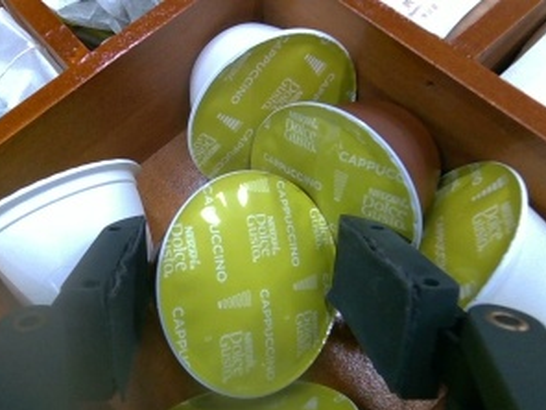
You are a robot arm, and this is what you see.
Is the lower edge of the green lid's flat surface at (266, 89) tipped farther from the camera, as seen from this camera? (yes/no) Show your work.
Normal (right, down, forward): x=0.41, y=0.65, z=-0.64
Result: Yes.

